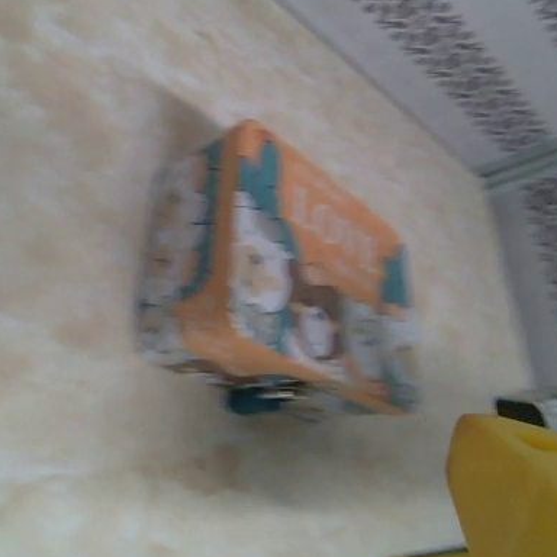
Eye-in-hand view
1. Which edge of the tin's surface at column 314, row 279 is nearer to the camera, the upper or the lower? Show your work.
Normal (right, down, forward): (0.78, -0.26, -0.57)
Result: Lower.
